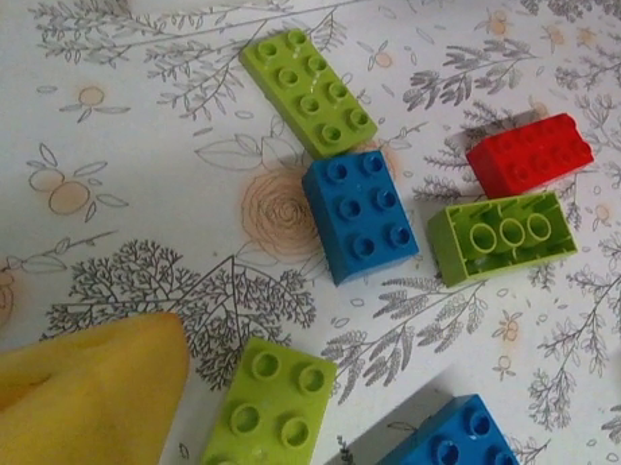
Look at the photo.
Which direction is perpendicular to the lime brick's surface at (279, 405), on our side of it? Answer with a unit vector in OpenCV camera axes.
(0.22, -0.31, -0.92)
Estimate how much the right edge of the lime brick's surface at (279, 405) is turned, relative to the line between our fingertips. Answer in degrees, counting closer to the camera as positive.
-26
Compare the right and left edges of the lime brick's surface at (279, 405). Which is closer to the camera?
left
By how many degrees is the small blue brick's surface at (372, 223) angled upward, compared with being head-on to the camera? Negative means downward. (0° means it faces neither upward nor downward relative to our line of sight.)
19
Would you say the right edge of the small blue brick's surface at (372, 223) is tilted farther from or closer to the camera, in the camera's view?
farther
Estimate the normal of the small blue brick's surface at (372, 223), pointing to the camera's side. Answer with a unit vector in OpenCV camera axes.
(0.20, -0.30, -0.93)
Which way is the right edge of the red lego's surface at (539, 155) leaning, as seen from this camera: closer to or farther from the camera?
farther
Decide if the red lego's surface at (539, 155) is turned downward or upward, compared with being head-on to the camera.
up
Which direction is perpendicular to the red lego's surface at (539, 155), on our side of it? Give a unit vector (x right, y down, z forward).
(0.19, -0.34, -0.92)
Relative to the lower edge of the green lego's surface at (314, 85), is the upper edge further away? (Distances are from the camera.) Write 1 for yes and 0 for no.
1
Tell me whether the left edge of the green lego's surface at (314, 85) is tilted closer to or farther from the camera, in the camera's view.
closer
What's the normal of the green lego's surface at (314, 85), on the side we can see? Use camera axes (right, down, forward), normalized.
(0.20, -0.30, -0.93)
